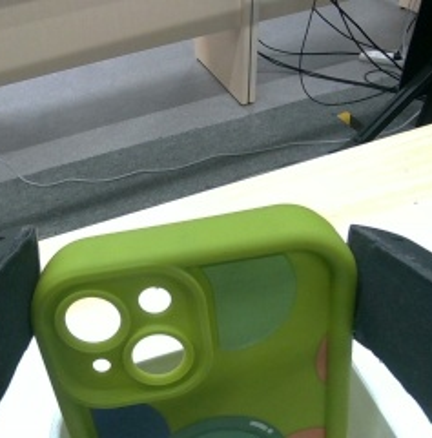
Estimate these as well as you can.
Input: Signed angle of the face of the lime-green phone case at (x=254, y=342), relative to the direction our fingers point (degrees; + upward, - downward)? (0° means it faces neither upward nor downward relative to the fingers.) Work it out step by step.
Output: Normal (right, down, forward): [0.15, 0.28, -0.95]
Fingers: [-0.14, -0.30, 0.94]
Result: 1
